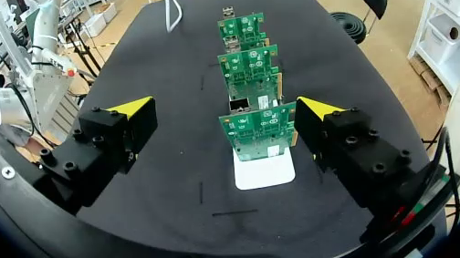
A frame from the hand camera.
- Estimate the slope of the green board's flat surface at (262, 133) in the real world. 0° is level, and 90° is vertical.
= 89°
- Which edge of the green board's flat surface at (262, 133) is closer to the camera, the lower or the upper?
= upper
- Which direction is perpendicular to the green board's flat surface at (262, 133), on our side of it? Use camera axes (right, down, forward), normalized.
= x=0.06, y=0.87, z=-0.48
